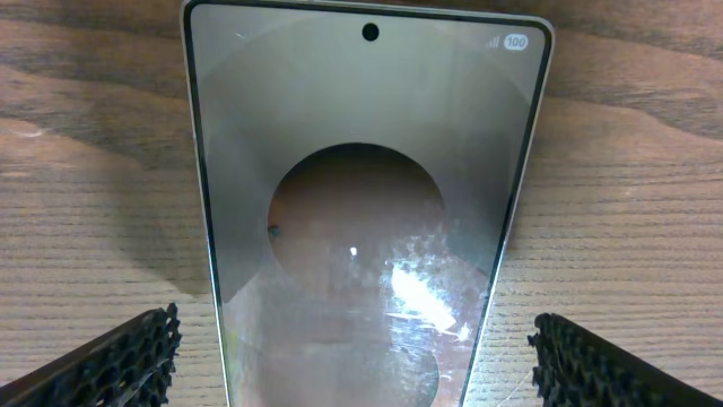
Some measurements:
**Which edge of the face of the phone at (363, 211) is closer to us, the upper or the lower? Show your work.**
Normal (right, down, forward): [0.04, 0.41, -0.91]
Result: the upper edge

